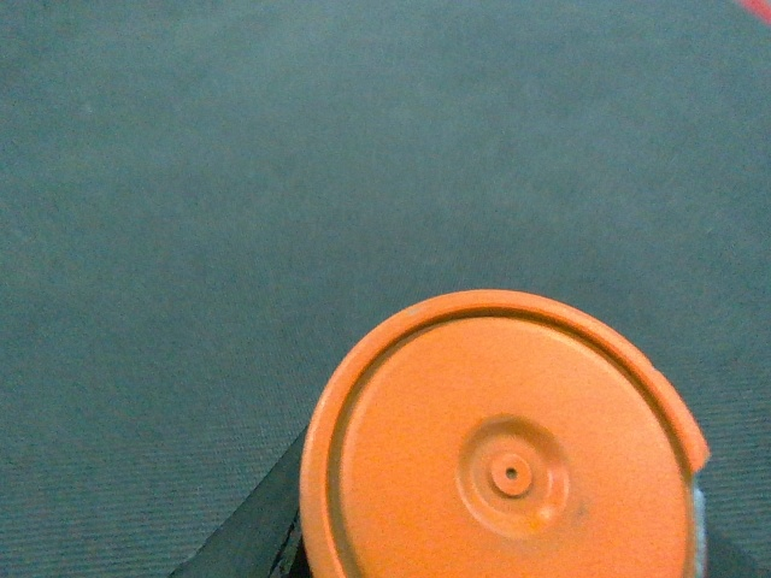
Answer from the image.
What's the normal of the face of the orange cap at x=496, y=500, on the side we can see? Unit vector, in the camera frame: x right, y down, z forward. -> (-0.03, -0.26, -0.96)
